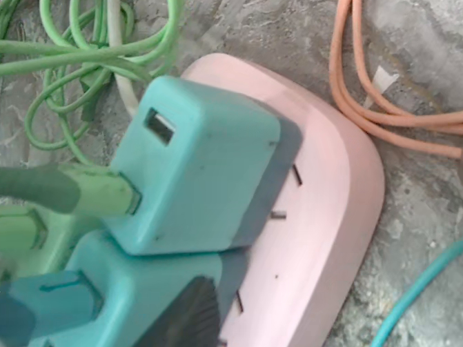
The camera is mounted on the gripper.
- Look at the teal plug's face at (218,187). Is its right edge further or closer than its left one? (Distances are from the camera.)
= further
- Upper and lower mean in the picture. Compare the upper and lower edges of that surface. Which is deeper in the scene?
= the lower edge
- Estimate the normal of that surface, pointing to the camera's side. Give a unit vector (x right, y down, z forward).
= x=0.54, y=0.50, z=-0.68
